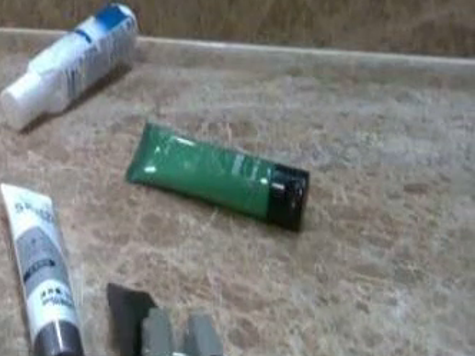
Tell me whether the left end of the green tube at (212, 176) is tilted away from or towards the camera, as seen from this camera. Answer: away
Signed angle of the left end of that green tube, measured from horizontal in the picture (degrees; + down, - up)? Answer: -18
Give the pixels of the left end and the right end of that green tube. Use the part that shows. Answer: (130, 150) and (305, 205)
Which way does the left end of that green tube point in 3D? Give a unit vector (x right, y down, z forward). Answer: x=-0.95, y=-0.23, z=0.22
